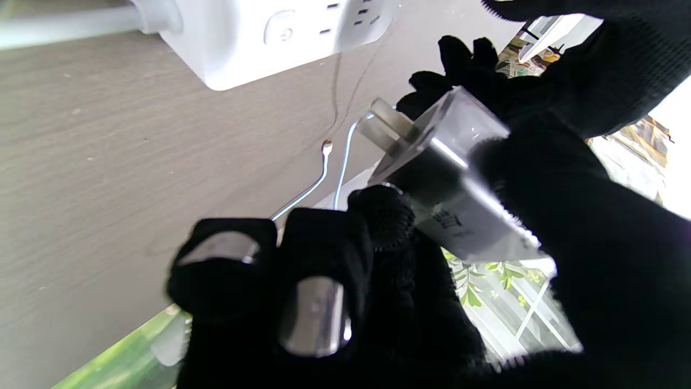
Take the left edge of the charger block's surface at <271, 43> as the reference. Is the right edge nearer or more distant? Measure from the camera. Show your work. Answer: Normal (right, down, forward): x=0.65, y=0.74, z=-0.17
Result: more distant
